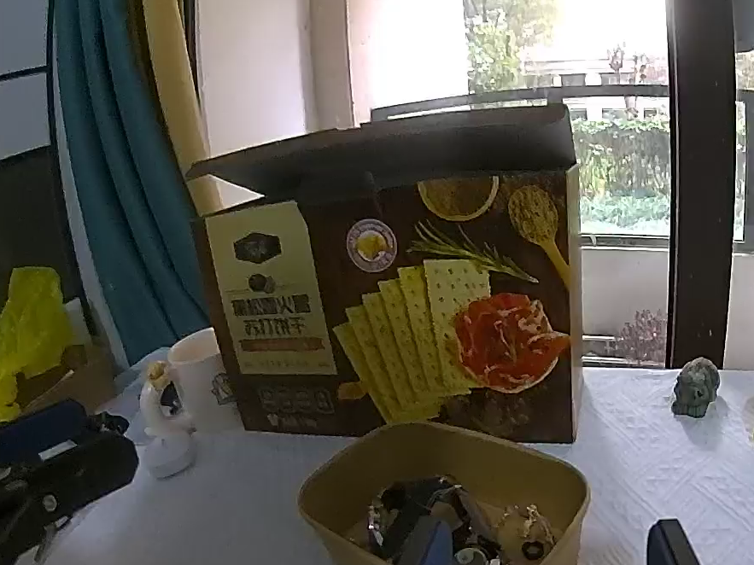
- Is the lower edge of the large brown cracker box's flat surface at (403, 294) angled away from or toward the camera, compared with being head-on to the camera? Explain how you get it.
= Normal (right, down, forward): (-0.38, 0.30, -0.88)
Result: away
